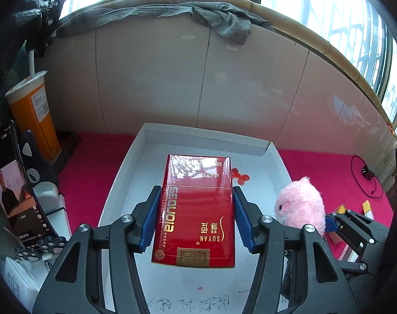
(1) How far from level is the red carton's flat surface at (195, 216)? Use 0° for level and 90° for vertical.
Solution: 12 degrees
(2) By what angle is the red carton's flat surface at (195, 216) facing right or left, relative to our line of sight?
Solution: right by 1 degree
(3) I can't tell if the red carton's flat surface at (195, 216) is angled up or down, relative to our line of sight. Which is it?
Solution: up
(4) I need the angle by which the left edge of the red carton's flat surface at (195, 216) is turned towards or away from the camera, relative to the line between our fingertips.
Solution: towards by 1 degree
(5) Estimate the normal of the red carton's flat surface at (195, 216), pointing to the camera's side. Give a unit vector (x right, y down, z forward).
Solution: [0.04, -0.58, -0.81]
